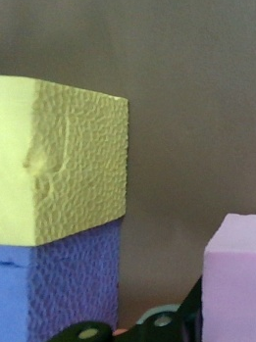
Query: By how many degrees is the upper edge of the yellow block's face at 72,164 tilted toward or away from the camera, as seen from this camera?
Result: Toward by 5°
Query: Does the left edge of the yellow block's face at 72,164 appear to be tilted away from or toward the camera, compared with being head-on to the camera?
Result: Toward
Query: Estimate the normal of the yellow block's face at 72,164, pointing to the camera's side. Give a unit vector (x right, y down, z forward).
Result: [0.86, 0.06, -0.50]
